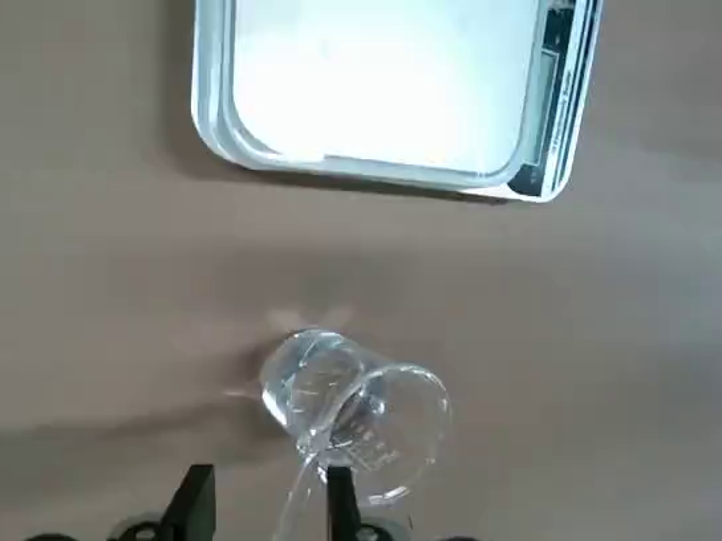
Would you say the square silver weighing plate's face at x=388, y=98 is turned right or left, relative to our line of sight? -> Right.
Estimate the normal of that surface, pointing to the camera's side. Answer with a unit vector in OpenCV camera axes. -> [0.51, 0.16, -0.84]
